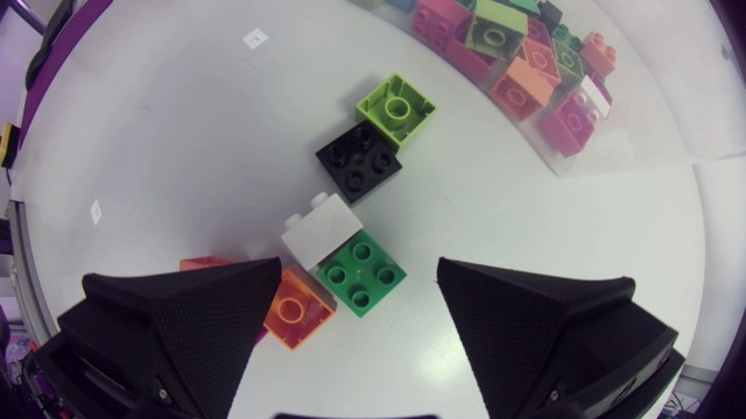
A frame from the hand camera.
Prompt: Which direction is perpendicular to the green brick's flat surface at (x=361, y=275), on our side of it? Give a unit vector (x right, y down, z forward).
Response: (0.04, -0.10, -0.99)

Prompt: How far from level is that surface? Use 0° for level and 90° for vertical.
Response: 1°

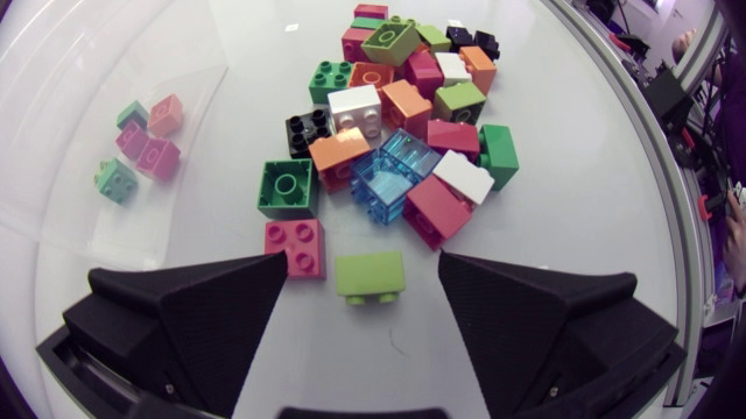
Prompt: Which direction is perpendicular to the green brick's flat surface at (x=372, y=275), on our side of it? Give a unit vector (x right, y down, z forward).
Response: (-0.01, -0.36, -0.93)

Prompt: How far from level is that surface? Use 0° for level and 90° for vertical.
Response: 1°

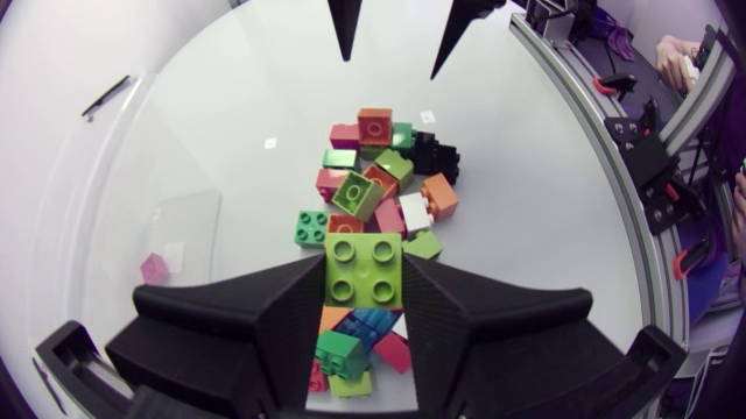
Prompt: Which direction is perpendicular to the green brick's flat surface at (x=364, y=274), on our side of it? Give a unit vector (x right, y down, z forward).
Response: (0.00, -0.21, -0.98)

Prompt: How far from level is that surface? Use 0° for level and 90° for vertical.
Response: 12°

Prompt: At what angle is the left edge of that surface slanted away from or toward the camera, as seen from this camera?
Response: 2° away

